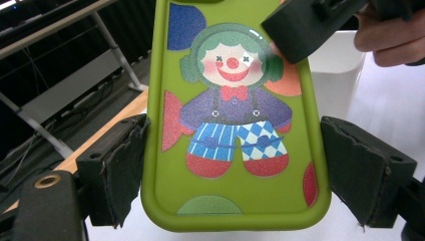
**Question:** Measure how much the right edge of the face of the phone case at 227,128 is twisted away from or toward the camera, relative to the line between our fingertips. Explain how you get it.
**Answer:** Normal (right, down, forward): (0.02, -0.30, -0.95)
Line between the fingertips: (1.00, 0.00, 0.00)
Result: 1 deg away

